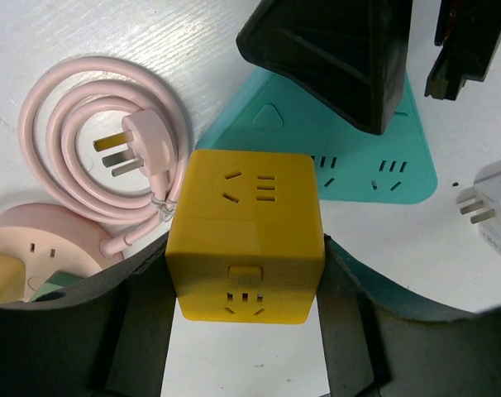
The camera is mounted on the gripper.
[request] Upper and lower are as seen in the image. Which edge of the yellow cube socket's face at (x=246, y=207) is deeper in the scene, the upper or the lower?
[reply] upper
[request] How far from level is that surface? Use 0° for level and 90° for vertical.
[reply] 71 degrees
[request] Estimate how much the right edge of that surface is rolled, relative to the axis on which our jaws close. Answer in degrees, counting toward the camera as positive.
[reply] -3
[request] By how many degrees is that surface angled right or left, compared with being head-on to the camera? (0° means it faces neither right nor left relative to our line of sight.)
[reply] 1 degree right
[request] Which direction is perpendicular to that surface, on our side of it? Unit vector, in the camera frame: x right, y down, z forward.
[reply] x=0.02, y=-0.68, z=-0.73
